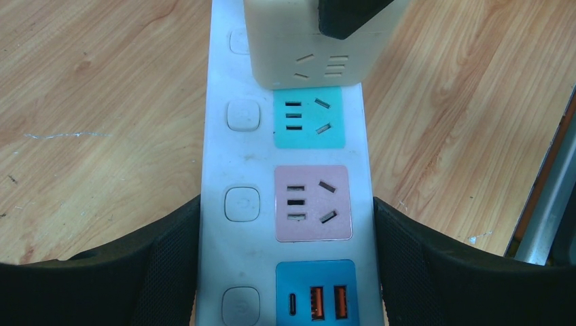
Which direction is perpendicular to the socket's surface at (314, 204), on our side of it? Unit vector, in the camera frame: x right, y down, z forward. [0.06, -0.28, -0.96]
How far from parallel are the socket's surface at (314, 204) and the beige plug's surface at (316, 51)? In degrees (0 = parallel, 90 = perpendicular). 89 degrees
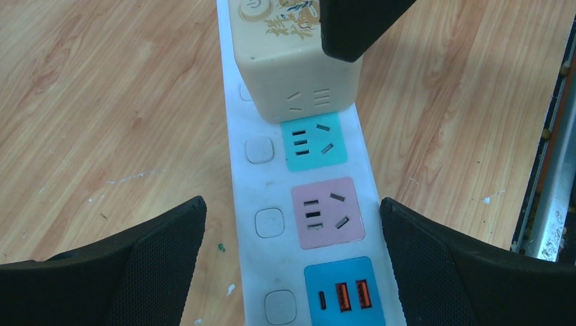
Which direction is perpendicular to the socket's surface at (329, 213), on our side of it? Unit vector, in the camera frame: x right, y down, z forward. [-0.12, -0.32, -0.94]
